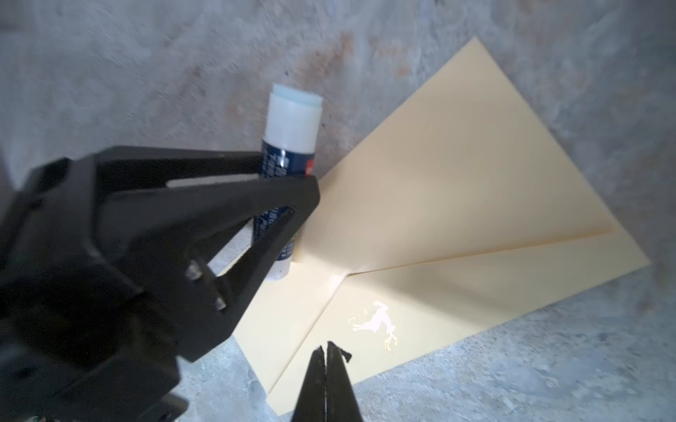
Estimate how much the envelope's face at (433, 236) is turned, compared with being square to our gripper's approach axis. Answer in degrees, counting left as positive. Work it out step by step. Normal (right, down, forward): (-0.32, 0.11, -0.94)
Fingers: (-0.06, -0.39, 0.92)
Result: 23
